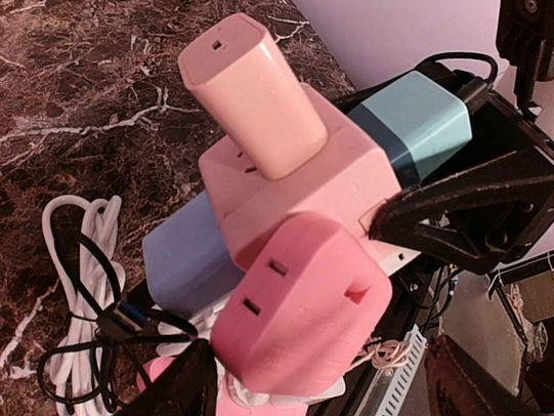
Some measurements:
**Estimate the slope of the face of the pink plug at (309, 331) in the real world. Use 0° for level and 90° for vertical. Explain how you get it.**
Normal (right, down, forward): (0.55, 0.21, -0.81)
Up: (0.59, -0.34, -0.73)
Result: 32°

